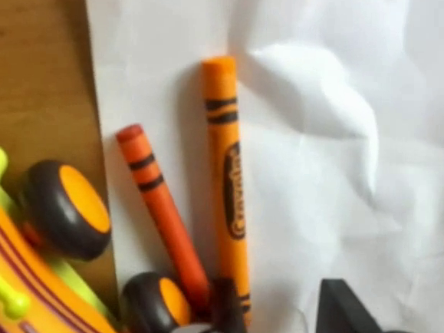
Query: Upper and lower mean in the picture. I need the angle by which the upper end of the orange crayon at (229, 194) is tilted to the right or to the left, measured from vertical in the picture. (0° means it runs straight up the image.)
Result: left by 6 deg
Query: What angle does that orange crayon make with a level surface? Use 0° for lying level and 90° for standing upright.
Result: 0 deg
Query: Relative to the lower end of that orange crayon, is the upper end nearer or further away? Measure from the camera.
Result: nearer
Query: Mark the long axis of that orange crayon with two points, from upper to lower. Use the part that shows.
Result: (215, 56) and (242, 325)
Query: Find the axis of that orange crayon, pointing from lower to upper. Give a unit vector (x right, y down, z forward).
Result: (-0.11, -0.95, -0.31)
